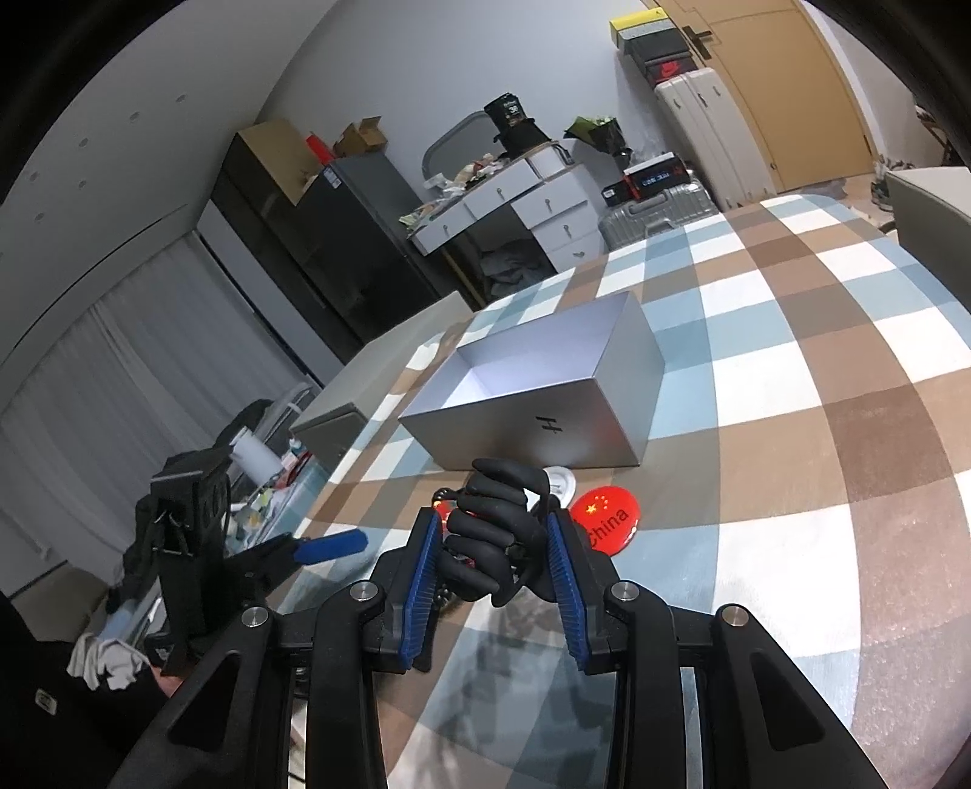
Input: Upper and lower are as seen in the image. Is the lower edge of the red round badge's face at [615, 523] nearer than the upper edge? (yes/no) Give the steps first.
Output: Normal (right, down, forward): [-0.57, -0.67, -0.48]
Result: Yes.
